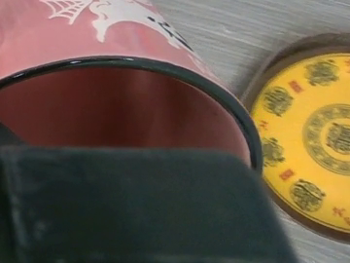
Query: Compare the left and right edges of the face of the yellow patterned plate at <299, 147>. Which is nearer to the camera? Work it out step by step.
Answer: Normal (right, down, forward): x=0.27, y=0.09, z=-0.96
Result: the left edge
